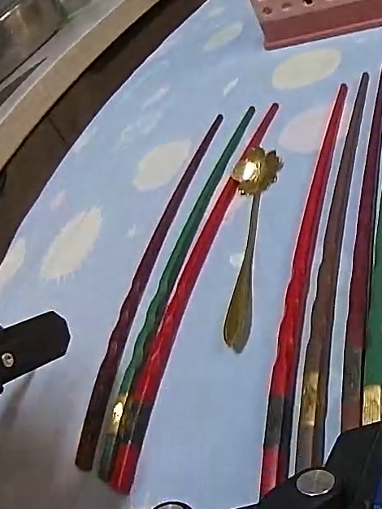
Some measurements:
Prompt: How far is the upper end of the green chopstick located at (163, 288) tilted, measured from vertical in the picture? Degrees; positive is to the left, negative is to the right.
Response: -23

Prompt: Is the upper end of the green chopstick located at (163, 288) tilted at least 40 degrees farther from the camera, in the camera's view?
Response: Nope.

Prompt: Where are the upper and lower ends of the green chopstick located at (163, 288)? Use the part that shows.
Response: (256, 108) and (101, 479)

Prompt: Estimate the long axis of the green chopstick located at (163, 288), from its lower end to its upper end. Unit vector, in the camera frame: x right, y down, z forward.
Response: [0.37, -0.78, 0.50]

